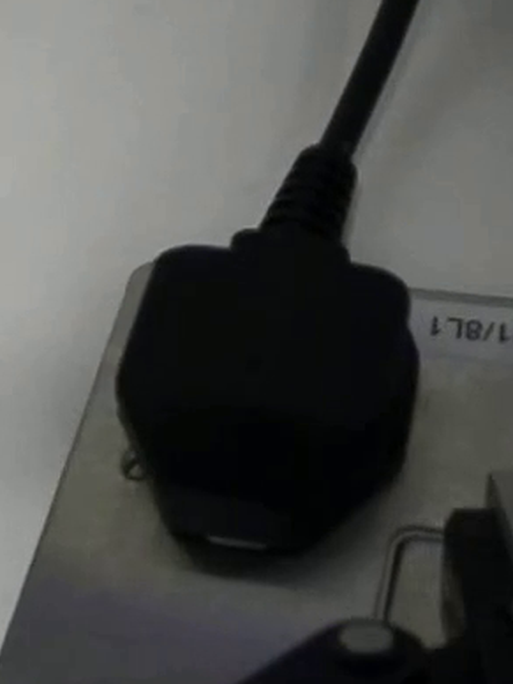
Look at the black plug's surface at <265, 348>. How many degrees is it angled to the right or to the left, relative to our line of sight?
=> To the left by 3 deg.
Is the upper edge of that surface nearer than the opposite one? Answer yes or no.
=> No.
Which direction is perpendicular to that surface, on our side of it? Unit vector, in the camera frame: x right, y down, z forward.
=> [-0.05, -0.60, -0.80]
